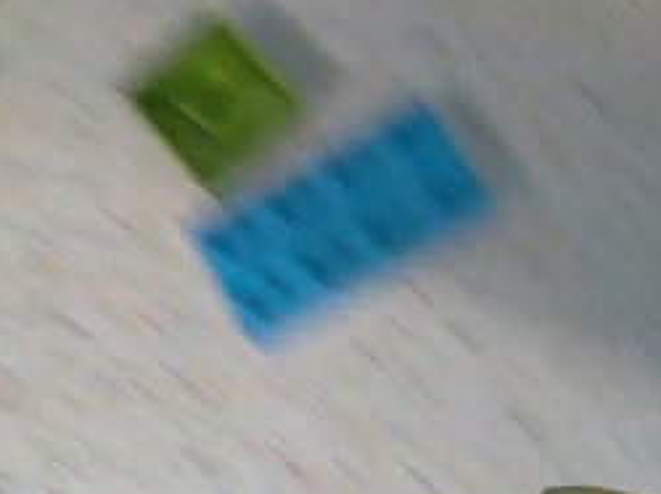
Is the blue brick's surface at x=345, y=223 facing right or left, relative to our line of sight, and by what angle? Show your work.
Normal (right, down, forward): x=-0.14, y=-0.18, z=-0.97
Result: Left by 8°
